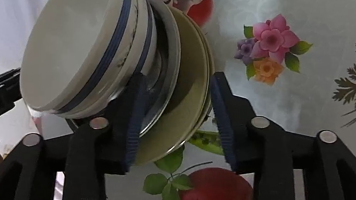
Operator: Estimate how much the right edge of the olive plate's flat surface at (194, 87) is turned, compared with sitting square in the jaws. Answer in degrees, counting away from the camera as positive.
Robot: -17
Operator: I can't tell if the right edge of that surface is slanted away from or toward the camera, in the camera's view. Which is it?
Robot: Toward the camera.
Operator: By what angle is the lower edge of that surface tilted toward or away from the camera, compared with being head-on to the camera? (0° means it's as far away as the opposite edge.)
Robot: 6 degrees toward the camera.
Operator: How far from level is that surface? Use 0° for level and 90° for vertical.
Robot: 13 degrees.
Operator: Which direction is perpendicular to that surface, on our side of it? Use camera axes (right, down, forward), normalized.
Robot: (-0.28, -0.06, -0.96)
